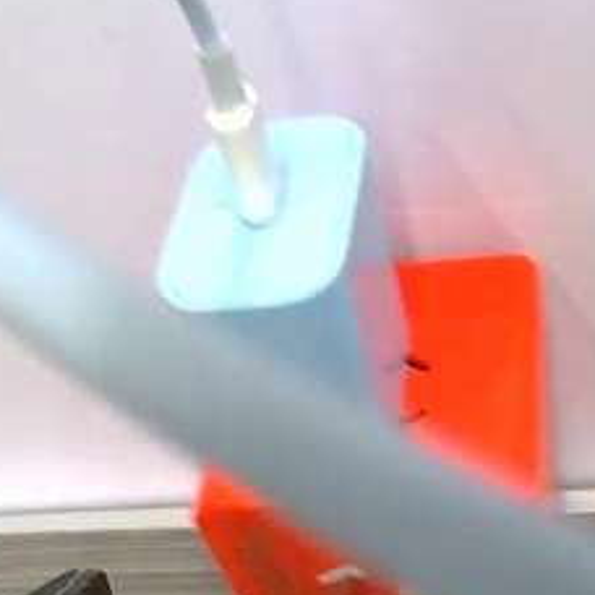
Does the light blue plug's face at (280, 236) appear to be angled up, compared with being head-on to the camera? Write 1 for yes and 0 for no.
1

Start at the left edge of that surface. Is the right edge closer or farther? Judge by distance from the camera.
Closer.

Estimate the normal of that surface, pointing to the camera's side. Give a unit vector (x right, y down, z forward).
[-0.17, -0.73, -0.67]

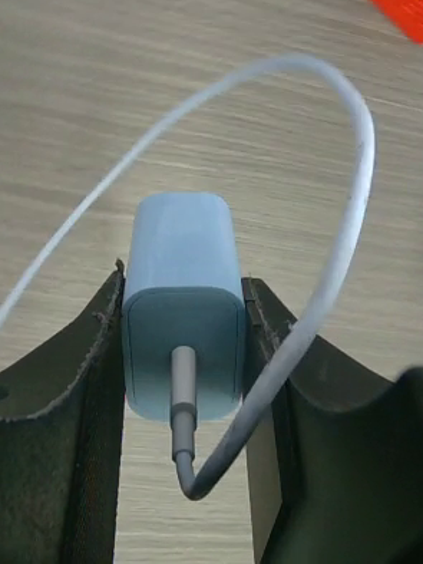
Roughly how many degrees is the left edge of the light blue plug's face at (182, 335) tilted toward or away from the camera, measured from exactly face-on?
1° toward.

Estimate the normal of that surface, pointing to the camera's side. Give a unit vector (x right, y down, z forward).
[0.06, 0.49, -0.87]

